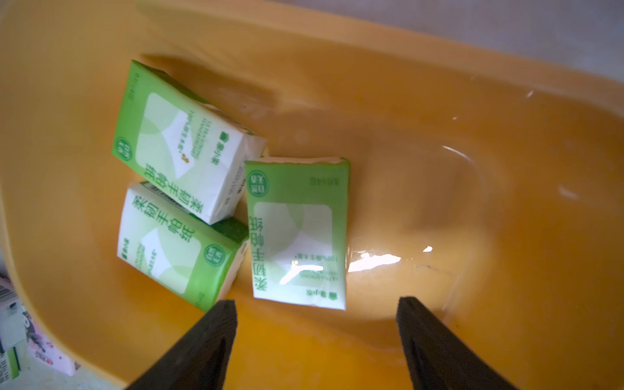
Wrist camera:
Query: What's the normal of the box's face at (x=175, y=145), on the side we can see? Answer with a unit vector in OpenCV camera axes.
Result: [-0.19, 0.20, -0.96]
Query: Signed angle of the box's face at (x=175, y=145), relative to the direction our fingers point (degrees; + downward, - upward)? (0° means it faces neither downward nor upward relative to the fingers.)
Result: -15
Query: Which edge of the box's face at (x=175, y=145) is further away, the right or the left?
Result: the left edge
